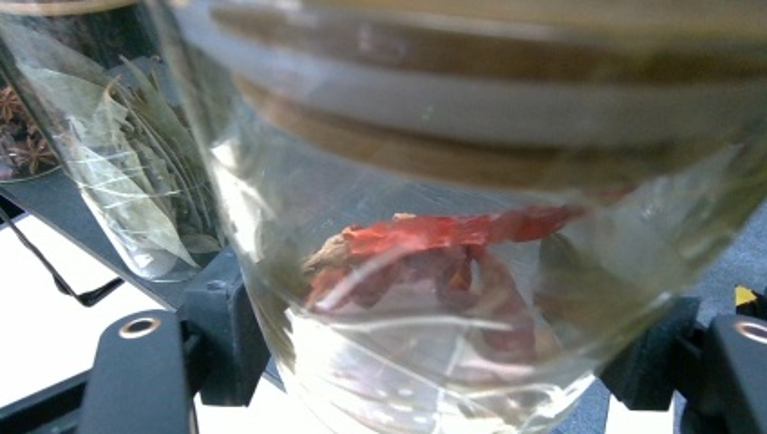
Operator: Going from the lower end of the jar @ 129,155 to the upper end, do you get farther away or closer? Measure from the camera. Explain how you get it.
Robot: Ends: upper 56,0; lower 185,278
Axis, lower to upper (right, down, forward): x=-0.01, y=-0.79, z=-0.62
Result: Closer
